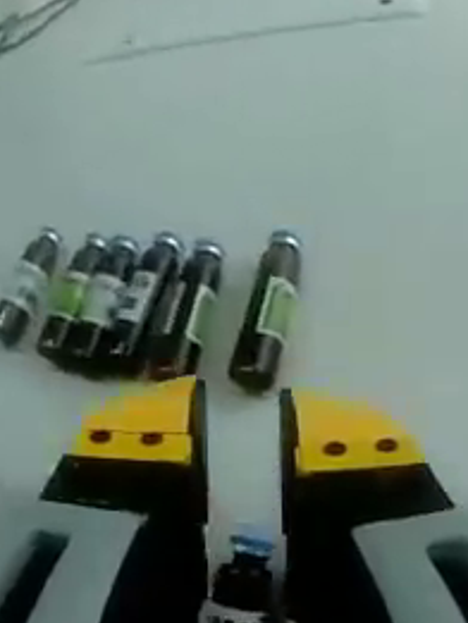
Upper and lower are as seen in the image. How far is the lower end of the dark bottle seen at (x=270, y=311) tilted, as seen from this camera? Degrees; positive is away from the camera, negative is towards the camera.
-26
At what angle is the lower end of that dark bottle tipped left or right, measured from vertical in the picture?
15° left
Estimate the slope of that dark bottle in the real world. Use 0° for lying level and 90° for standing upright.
0°
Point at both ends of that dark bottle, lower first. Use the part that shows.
(x=248, y=389) and (x=291, y=233)
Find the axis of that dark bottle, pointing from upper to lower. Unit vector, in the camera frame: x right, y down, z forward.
(-0.27, 0.87, -0.41)
